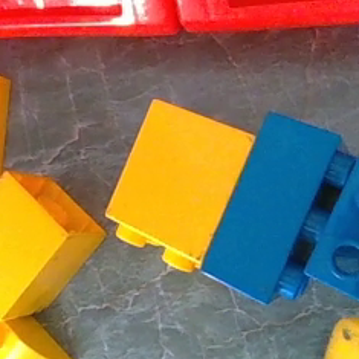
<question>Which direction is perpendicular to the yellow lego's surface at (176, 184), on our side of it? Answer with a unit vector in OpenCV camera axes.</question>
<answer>x=-0.28, y=-0.07, z=-0.96</answer>
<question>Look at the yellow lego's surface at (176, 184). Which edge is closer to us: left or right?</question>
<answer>The right edge</answer>
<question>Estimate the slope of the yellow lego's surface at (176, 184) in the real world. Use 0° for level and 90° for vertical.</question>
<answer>1 degree</answer>
